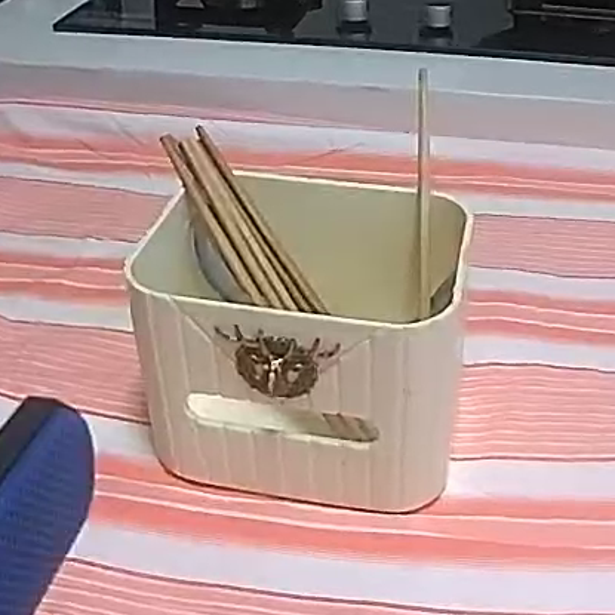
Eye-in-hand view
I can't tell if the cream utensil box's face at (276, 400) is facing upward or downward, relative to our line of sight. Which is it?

Down.

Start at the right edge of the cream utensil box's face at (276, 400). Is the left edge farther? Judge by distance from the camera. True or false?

True.

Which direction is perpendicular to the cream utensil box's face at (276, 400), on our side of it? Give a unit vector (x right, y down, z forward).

x=-0.24, y=0.57, z=-0.78

